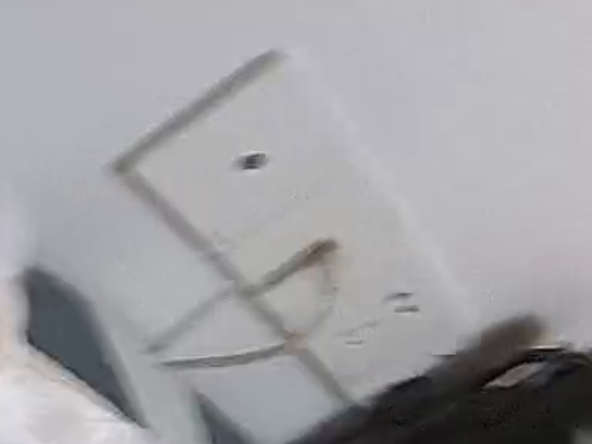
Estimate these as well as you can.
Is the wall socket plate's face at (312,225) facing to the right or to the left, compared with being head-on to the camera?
right
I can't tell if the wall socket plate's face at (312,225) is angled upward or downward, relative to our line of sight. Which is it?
down
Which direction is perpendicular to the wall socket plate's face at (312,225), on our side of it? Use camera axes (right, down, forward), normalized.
x=0.37, y=0.69, z=-0.62
